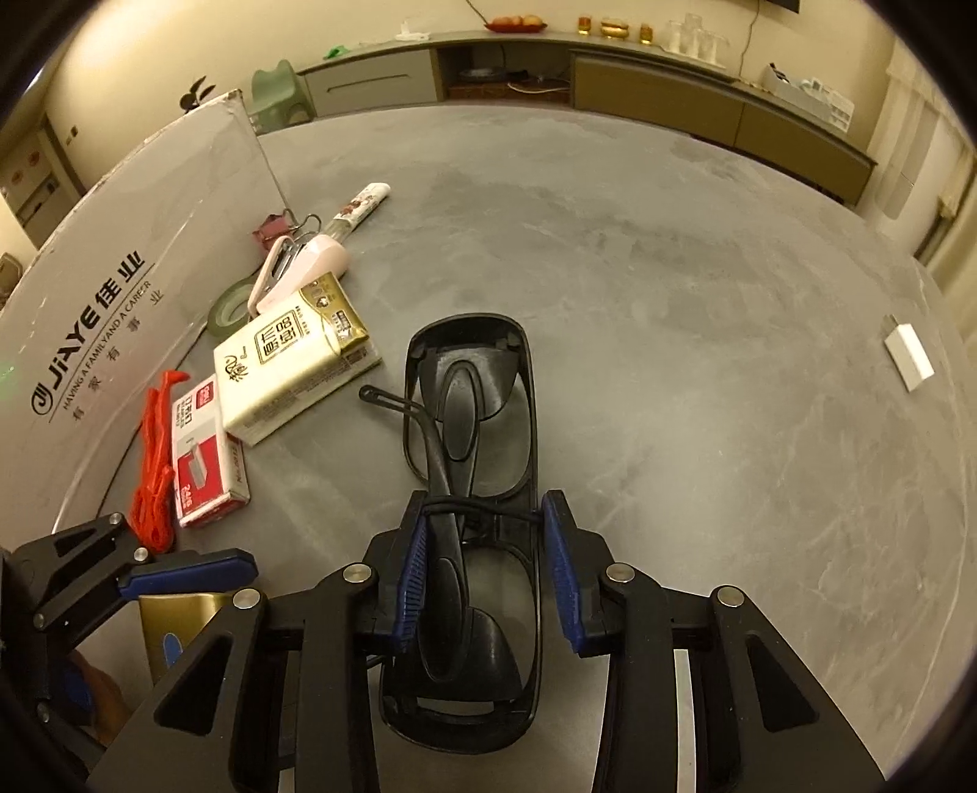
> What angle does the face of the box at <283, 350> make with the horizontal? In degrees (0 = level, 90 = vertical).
3°
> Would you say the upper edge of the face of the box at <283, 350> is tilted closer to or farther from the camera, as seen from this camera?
farther
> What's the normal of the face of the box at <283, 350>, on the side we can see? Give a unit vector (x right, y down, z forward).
x=-0.05, y=-0.43, z=-0.90
